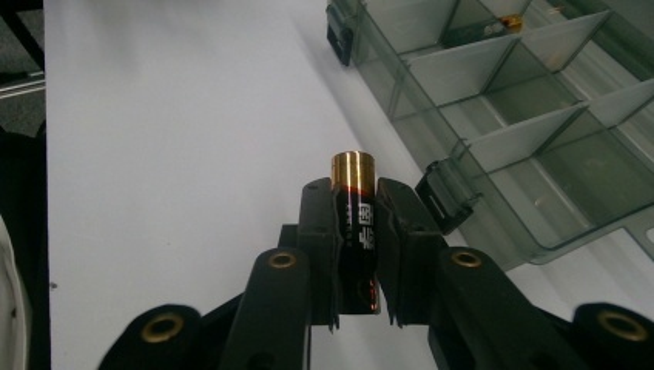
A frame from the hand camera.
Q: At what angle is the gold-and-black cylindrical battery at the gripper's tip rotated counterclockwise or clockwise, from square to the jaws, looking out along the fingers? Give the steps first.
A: Ends: upper (351, 151); lower (360, 314)
Axis, lower to upper (right, down, forward): (-0.03, -0.93, 0.36)
Fingers: (-0.01, -0.31, 0.95)
Result: Counterclockwise by 2 degrees
